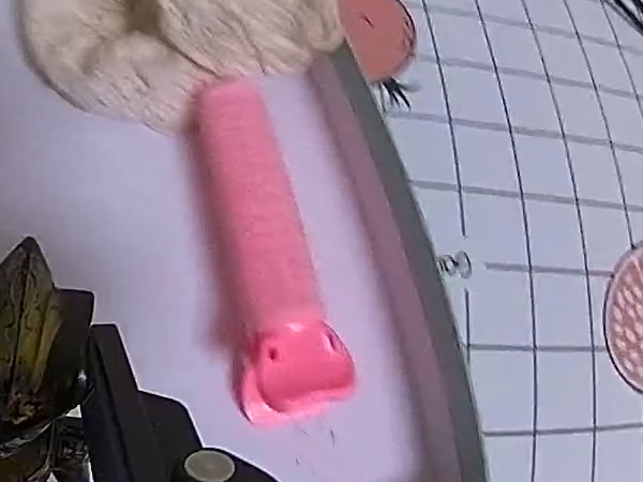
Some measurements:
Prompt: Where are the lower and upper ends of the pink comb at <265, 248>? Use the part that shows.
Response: <303, 415> and <216, 82>

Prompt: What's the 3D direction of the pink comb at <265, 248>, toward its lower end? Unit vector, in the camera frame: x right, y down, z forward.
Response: x=0.29, y=0.90, z=-0.33

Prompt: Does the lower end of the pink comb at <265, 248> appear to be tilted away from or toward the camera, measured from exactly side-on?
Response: toward

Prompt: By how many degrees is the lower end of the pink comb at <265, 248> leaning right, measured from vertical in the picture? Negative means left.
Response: 15

